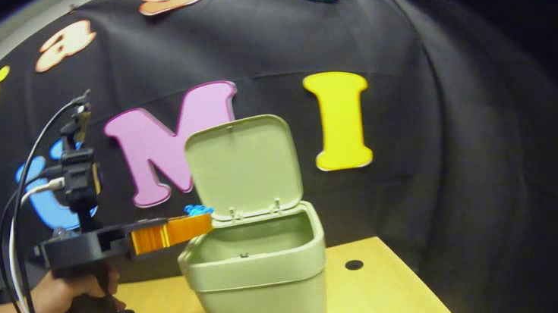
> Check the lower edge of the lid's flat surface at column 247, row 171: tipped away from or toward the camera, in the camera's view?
away from the camera
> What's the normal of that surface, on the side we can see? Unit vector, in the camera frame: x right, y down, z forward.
(-0.02, 0.13, -0.99)
